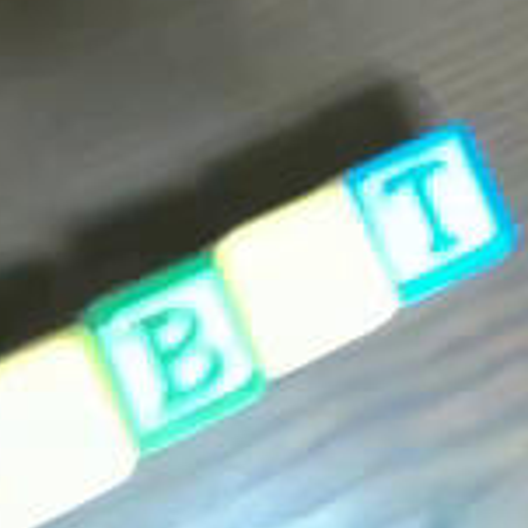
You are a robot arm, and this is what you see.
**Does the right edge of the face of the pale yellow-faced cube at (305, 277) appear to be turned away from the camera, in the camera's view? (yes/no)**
Yes

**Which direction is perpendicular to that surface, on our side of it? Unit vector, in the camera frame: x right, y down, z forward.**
x=0.14, y=0.00, z=-0.99

